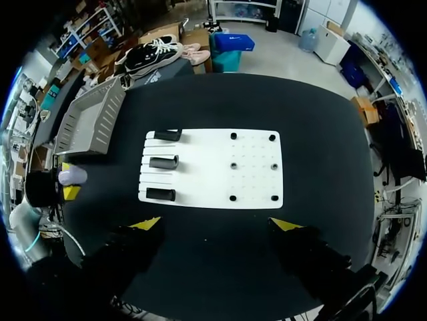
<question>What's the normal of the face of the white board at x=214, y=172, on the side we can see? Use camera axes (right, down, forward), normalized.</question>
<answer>[-0.09, -0.25, -0.96]</answer>
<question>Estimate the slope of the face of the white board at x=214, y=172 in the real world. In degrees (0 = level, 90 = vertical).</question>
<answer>0°.</answer>
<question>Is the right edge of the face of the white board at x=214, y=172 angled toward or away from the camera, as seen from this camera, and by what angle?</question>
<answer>5° toward.</answer>
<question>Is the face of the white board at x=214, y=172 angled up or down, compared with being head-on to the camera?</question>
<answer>Up.</answer>
